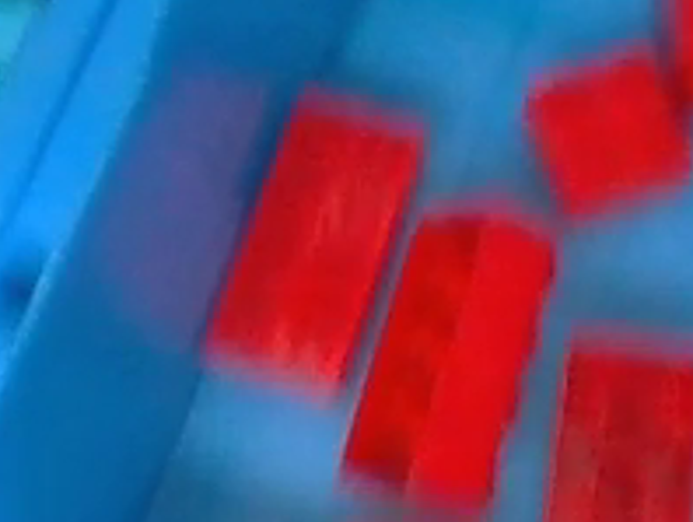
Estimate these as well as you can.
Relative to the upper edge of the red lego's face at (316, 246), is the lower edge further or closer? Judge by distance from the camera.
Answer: closer
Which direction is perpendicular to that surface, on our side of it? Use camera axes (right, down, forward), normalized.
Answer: [-0.09, -0.24, -0.97]
